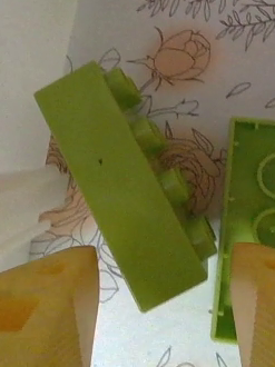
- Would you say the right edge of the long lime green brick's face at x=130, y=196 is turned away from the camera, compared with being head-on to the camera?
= nope
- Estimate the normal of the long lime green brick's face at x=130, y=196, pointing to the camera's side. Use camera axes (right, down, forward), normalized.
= [-0.18, 0.09, -0.98]
